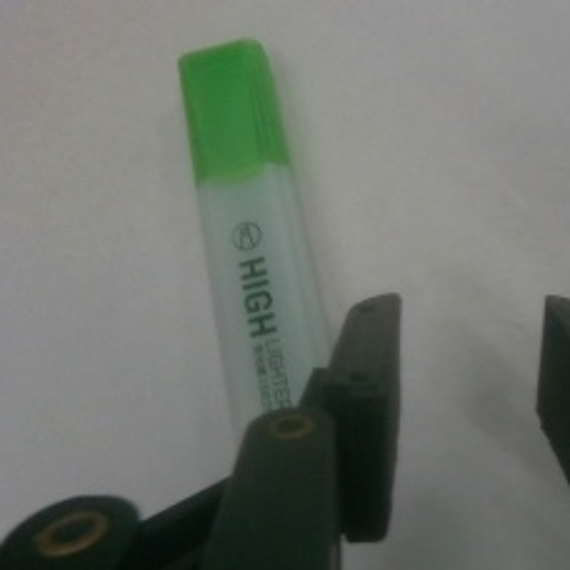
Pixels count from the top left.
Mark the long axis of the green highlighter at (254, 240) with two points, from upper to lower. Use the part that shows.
(216, 42) and (289, 419)
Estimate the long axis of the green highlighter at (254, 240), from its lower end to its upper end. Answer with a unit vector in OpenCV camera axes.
x=-0.19, y=-0.95, z=0.26
